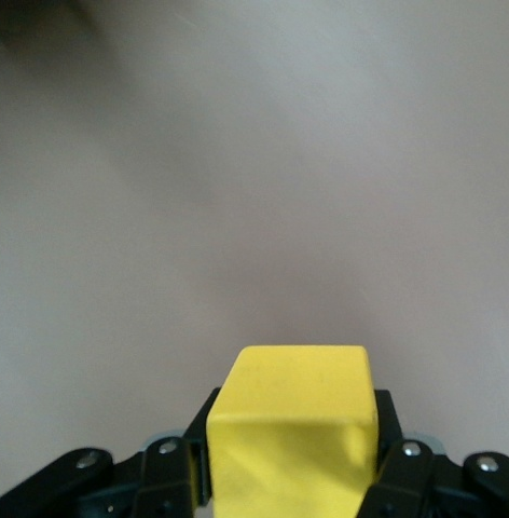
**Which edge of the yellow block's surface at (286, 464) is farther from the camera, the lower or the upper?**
lower

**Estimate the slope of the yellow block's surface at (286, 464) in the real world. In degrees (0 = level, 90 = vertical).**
1 degree

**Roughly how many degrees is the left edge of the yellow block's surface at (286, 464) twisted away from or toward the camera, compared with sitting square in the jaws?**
1 degree away

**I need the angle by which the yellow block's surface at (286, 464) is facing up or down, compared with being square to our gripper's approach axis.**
3 degrees down

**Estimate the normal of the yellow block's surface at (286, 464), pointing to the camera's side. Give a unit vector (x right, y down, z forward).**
(-0.19, 0.16, -0.97)

